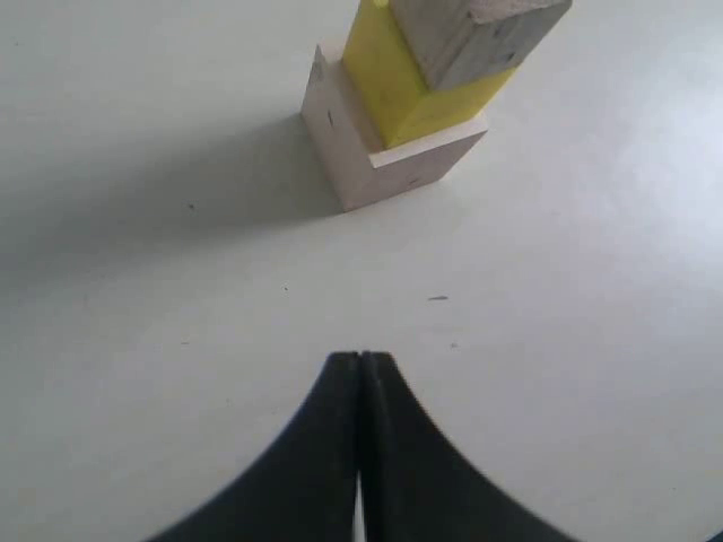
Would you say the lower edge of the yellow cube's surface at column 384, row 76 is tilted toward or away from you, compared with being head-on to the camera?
Away
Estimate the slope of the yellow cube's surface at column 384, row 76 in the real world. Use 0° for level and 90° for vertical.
90°
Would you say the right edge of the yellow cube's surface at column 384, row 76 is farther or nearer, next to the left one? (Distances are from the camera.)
Nearer
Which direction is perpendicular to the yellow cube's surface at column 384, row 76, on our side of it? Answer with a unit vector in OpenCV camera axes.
(-0.85, 0.42, -0.31)
